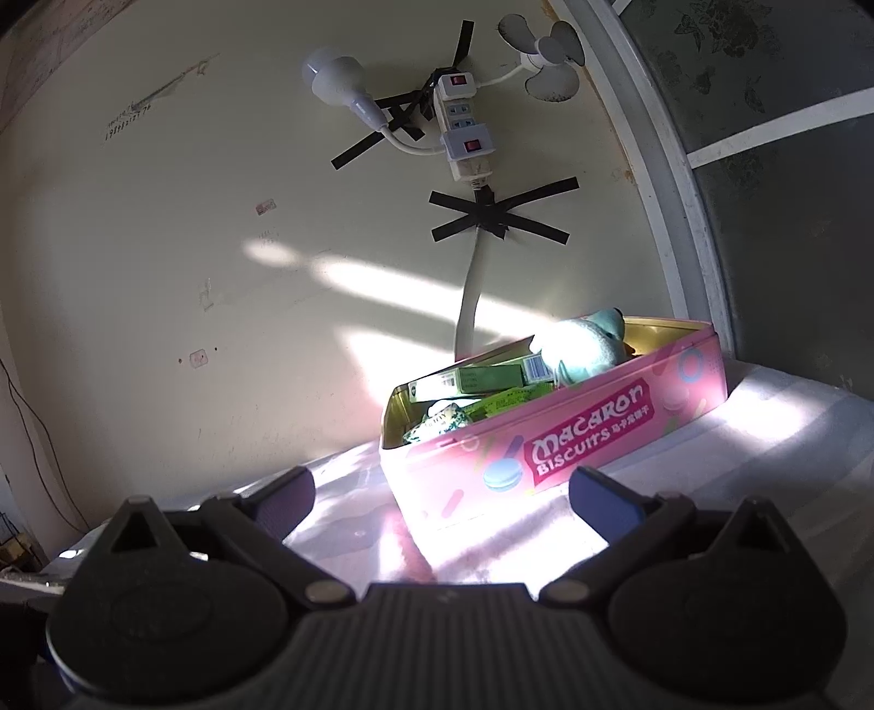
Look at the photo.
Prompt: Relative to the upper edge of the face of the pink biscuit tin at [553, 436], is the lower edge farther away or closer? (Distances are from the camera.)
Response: farther away

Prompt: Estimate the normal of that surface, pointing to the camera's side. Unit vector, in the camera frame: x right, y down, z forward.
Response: (0.07, 0.10, -0.99)

